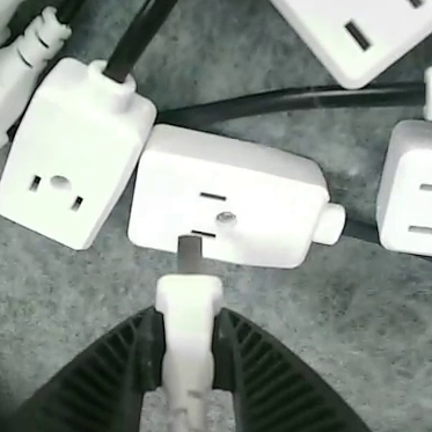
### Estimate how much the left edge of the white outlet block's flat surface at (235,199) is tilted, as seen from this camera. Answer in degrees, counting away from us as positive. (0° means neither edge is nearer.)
6

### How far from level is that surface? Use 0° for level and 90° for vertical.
4°

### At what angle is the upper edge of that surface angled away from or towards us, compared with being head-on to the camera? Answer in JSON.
{"direction": "towards", "degrees": 32}

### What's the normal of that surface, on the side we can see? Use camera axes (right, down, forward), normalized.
[-0.12, 0.55, -0.82]

